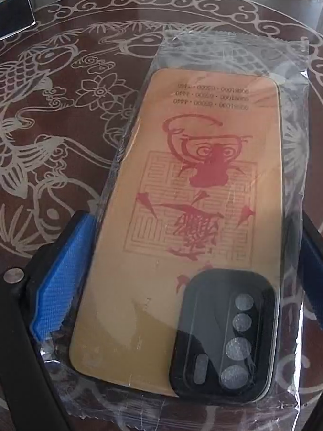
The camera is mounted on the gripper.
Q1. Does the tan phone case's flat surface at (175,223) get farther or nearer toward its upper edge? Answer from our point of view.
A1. farther

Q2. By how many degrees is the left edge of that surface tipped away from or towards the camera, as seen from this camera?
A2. away from the camera by 6 deg

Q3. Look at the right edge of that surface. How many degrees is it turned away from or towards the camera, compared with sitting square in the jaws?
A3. towards the camera by 4 deg

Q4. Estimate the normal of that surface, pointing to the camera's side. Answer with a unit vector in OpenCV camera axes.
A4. (-0.14, -0.40, -0.90)

